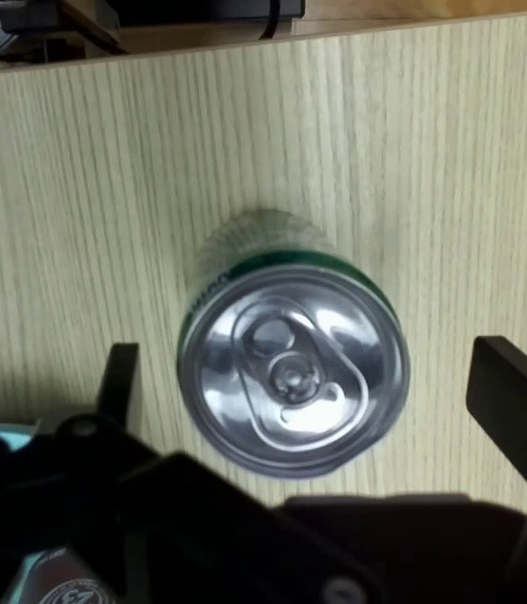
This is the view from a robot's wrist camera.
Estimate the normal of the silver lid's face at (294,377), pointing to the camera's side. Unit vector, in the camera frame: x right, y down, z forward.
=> [0.05, 0.19, -0.98]
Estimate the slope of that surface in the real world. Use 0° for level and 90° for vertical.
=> 4°
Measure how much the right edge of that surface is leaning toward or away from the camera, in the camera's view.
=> 6° away
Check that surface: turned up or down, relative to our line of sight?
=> down
